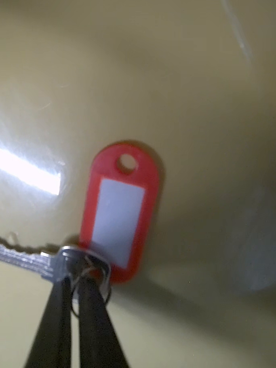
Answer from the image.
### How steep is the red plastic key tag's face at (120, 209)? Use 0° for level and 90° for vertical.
2°.

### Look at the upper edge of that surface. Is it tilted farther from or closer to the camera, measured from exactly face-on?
Closer.

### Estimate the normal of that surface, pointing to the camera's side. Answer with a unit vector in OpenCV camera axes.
[0.03, 0.37, -0.93]

